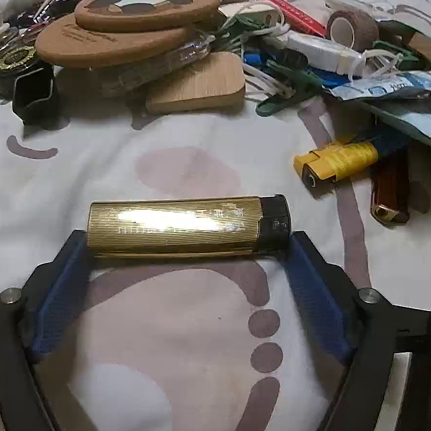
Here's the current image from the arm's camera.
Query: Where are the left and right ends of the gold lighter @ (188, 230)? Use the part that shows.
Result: (86, 230) and (290, 225)
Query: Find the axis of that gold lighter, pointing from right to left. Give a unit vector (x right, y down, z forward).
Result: [-1.00, 0.03, -0.09]
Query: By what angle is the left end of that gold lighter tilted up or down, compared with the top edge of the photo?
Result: 1 degree down.
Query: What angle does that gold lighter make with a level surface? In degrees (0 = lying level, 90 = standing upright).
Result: 1 degree.
